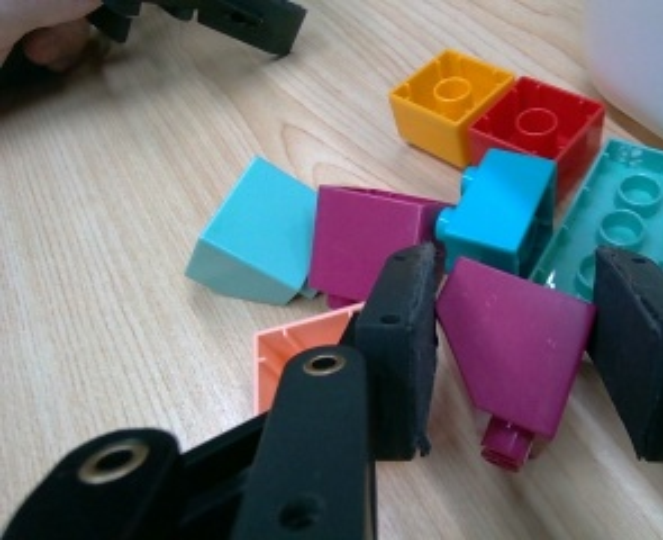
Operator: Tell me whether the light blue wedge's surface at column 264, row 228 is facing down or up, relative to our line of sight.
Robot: up
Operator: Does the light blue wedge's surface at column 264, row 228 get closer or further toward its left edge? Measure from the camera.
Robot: closer
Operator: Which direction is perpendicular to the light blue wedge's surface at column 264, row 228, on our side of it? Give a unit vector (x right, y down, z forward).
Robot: (0.31, -0.27, -0.91)
